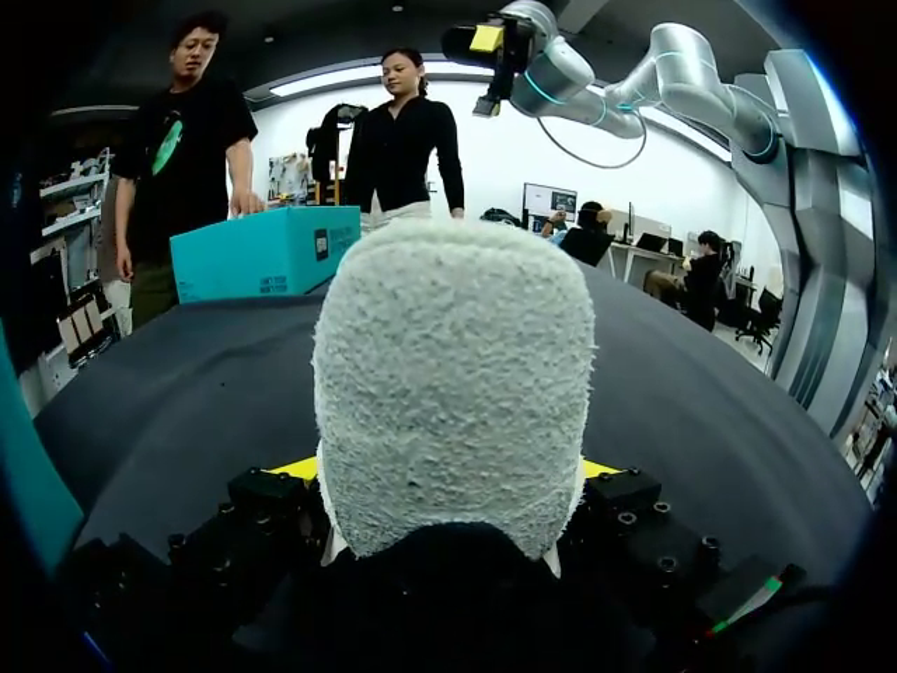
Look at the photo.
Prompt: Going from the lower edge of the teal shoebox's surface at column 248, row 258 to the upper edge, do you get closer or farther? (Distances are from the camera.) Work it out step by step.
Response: Normal (right, down, forward): [-0.01, 0.41, -0.91]
Result: Closer

